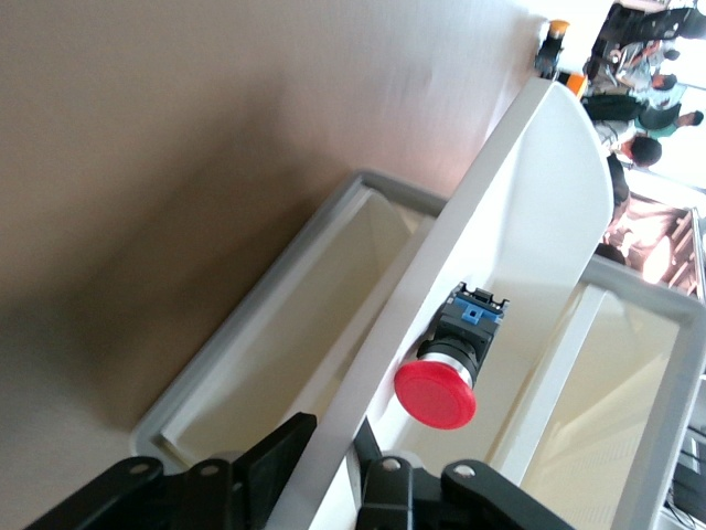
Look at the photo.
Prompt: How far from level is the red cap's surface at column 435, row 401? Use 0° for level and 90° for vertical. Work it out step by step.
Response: Normal (right, down, forward): [-0.36, 0.53, -0.76]
Up: [0.81, 0.43, -0.39]
Result: 76 deg

